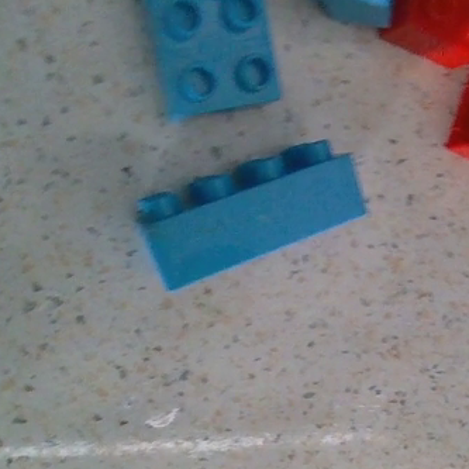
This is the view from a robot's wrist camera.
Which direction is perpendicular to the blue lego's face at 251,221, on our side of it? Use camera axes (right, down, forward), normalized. [0.22, 0.06, -0.97]
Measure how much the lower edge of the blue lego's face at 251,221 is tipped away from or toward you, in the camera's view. 2 degrees away
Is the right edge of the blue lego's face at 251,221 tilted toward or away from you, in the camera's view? away
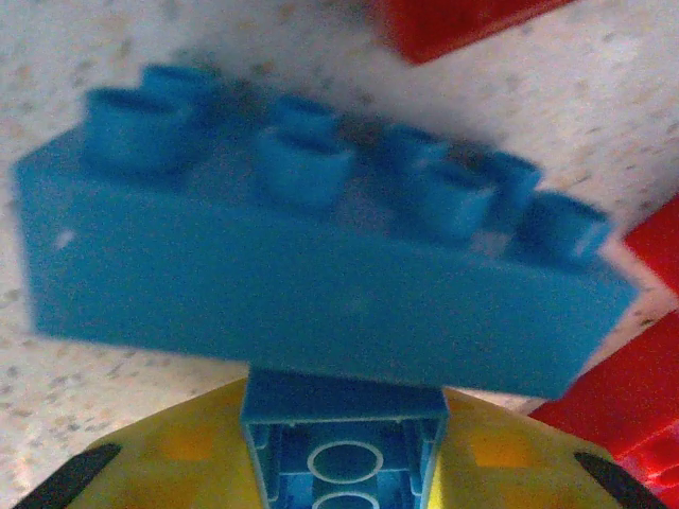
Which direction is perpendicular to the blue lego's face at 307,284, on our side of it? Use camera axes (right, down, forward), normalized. [0.09, 0.51, -0.85]
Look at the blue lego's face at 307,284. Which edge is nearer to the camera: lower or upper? upper
